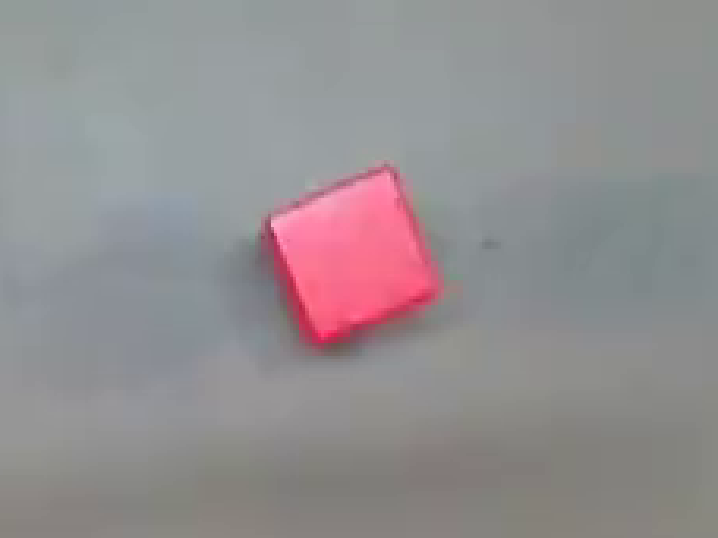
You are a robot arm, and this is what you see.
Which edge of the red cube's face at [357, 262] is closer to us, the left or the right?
Left.
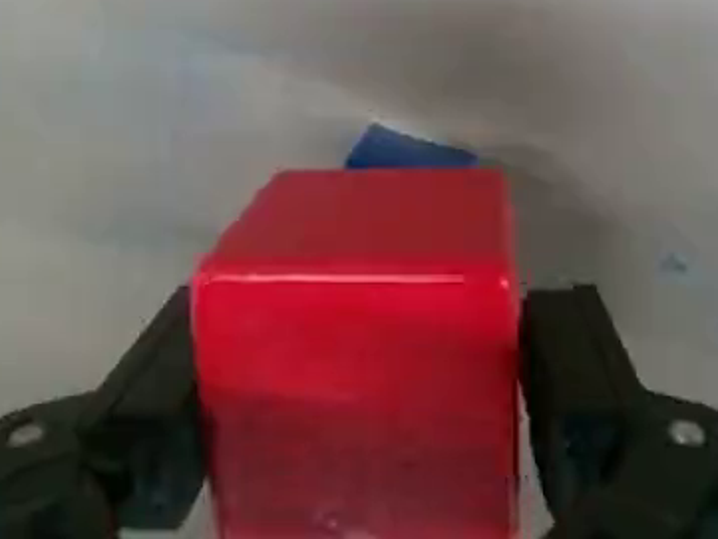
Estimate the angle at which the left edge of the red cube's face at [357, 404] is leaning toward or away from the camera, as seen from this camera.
7° away.
